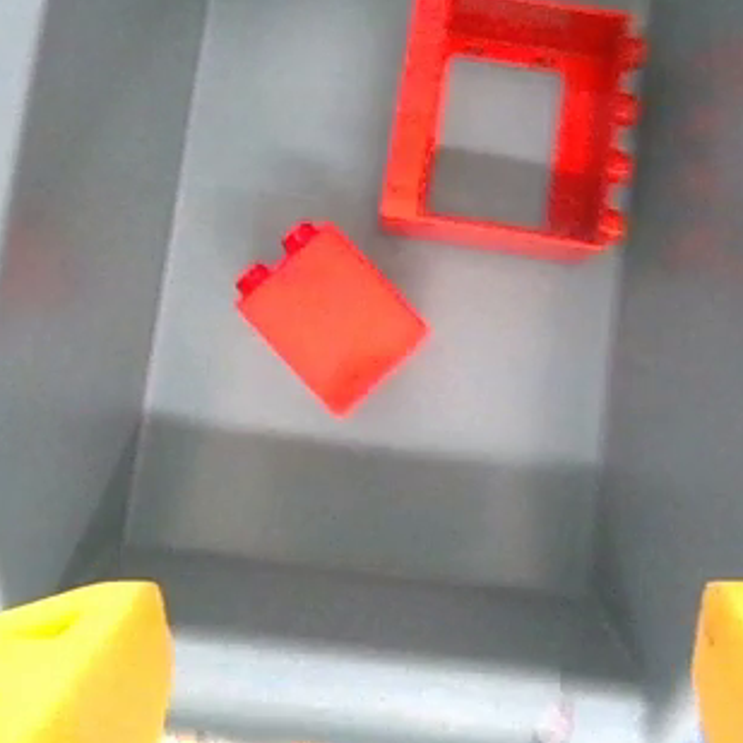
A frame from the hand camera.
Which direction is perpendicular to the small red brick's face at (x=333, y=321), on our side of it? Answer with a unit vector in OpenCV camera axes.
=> (-0.01, 0.10, -0.99)
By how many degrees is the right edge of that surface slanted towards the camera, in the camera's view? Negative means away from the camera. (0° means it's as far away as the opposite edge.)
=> 3
